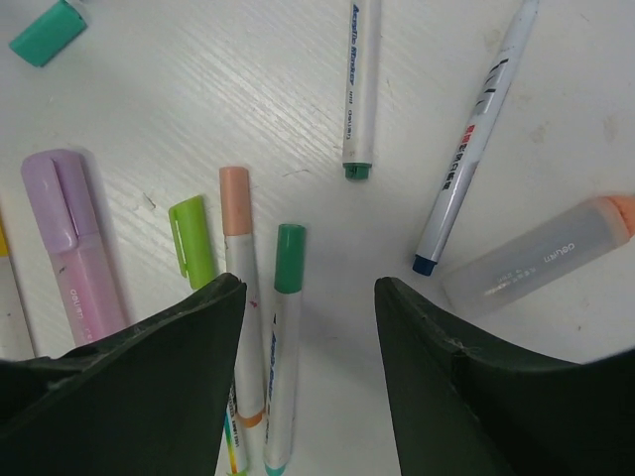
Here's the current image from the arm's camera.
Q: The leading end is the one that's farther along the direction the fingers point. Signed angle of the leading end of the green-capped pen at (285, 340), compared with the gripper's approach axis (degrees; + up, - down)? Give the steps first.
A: Ends: upper (293, 224); lower (277, 475)
Axis, lower to upper (right, down, forward): [0.07, -0.98, -0.16]
Fingers: [0.00, -0.77, 0.64]
Result: 49
